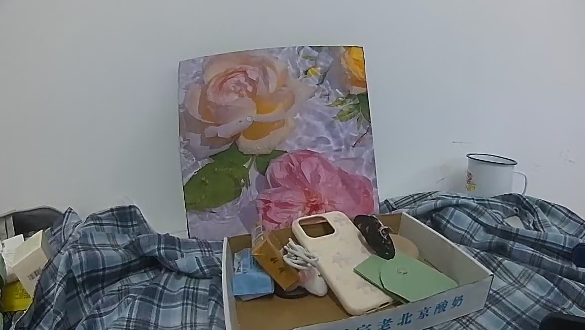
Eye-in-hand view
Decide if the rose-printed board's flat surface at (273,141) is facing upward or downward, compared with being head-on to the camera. Upward
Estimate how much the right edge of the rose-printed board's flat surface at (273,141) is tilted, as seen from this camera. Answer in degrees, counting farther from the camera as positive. 1
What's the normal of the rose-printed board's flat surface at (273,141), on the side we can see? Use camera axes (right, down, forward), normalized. (0.08, -0.12, -0.99)
